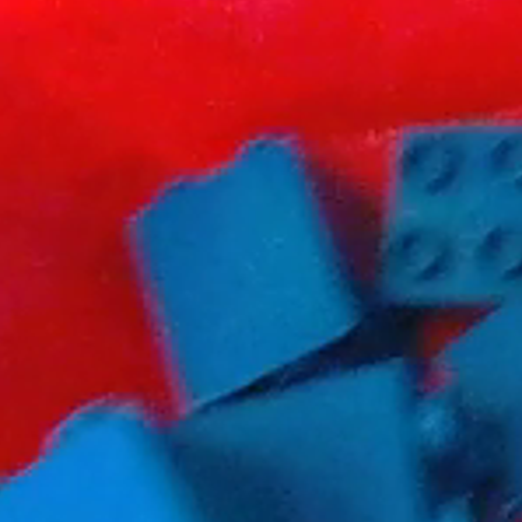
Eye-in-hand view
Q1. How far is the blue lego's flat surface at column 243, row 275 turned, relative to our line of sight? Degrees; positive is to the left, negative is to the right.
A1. 31

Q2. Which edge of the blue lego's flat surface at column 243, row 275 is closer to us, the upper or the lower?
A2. The lower edge

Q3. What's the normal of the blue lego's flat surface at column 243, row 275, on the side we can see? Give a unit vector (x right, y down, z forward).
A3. [-0.49, -0.29, -0.83]

